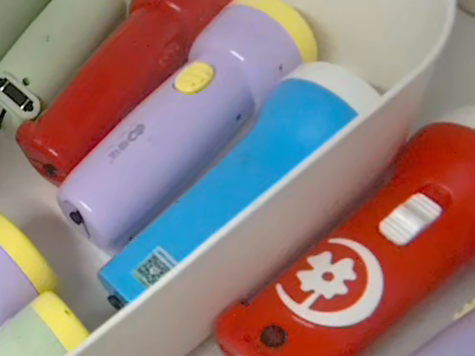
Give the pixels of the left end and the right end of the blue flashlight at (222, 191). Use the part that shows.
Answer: (107, 296) and (353, 70)
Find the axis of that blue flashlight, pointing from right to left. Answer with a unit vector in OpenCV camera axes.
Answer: [-0.70, 0.65, -0.29]
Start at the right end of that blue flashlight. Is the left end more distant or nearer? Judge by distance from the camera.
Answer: Nearer.
